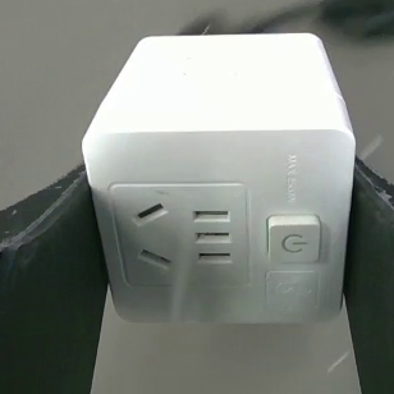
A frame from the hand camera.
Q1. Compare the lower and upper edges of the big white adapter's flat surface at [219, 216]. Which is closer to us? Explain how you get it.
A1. Normal (right, down, forward): [-0.11, 0.57, -0.82]
Result: The upper edge

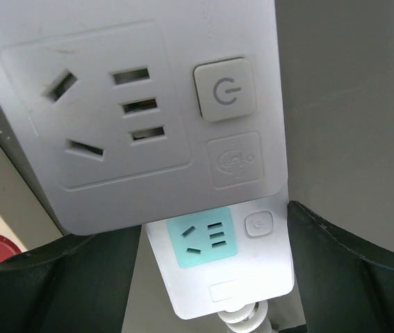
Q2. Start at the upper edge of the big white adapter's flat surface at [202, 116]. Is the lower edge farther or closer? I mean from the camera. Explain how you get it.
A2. Normal (right, down, forward): [0.08, 0.36, -0.93]
Result: Farther

